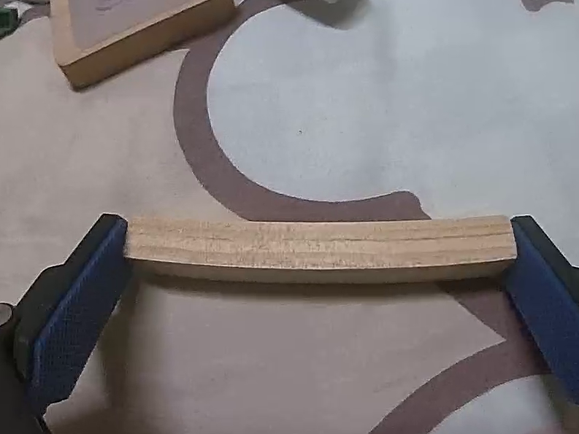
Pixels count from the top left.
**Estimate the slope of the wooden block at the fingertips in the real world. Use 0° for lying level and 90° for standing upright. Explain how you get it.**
Ends: right (515,244); left (125,243)
Axis, left to right (right, down, forward): (1.00, 0.01, -0.09)
Up: (-0.12, -0.34, -0.93)
Result: 2°.

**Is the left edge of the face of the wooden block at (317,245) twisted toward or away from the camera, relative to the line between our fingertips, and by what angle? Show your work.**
Normal (right, down, forward): (-0.09, -0.35, -0.93)
Line between the fingertips: (1.00, 0.01, -0.06)
Result: 2° away from the camera.

